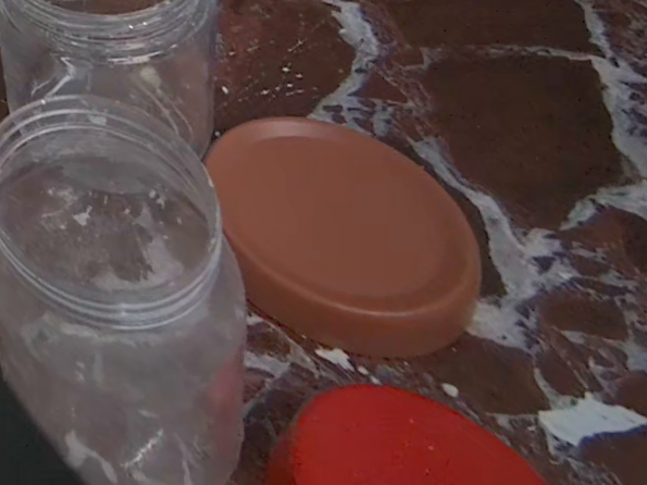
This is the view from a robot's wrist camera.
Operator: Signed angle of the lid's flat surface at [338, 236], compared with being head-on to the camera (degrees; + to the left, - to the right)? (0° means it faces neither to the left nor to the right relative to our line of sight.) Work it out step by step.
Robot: Normal (right, down, forward): [0.17, -0.53, -0.83]
Result: -12
